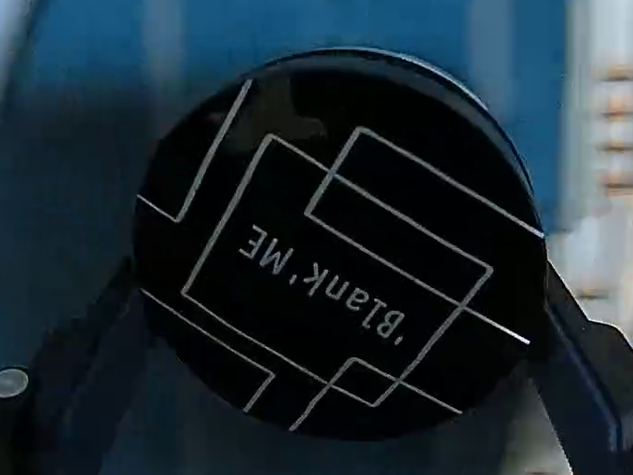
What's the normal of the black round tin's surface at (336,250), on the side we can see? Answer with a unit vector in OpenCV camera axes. (-0.12, 0.42, -0.90)
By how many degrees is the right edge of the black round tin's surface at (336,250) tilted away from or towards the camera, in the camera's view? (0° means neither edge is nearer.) 5 degrees towards
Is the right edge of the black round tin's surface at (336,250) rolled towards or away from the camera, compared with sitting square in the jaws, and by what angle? 5 degrees towards
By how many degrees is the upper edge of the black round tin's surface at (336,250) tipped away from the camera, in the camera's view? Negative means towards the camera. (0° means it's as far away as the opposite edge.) -26
